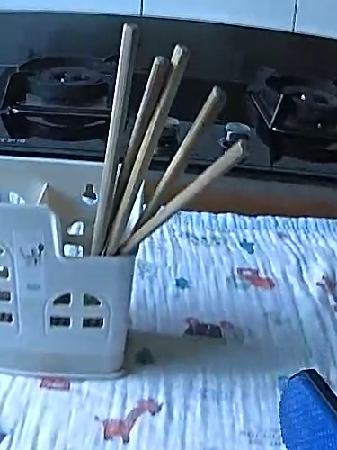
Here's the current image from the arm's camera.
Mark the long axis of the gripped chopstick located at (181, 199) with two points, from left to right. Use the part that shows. (116, 254) and (246, 144)
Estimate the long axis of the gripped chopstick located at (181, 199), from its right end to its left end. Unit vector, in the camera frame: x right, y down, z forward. x=-0.53, y=0.42, z=0.73
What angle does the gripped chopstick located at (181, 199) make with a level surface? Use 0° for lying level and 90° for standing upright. 51 deg.
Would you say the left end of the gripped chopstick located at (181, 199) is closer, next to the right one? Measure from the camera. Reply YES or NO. NO
